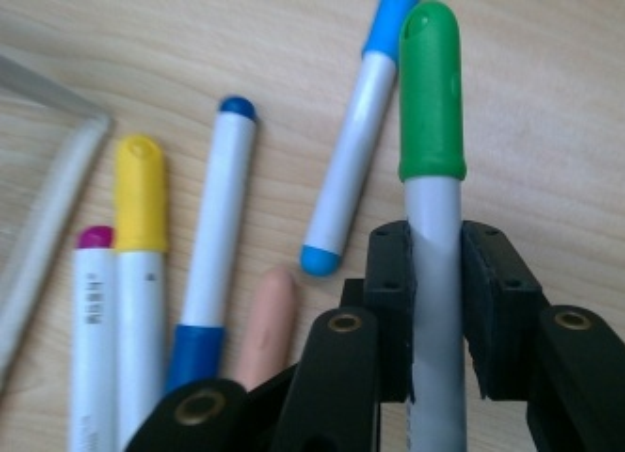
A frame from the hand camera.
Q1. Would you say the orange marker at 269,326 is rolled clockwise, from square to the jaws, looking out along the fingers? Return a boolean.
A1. true

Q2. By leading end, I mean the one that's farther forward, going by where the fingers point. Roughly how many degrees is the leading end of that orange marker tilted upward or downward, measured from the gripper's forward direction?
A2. up by 65 degrees

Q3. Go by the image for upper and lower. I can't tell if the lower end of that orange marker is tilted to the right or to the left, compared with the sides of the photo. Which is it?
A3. left

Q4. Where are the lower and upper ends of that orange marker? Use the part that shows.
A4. 257,390 and 280,266

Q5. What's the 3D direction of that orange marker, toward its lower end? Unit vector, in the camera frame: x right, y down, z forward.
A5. x=-0.18, y=0.98, z=-0.09

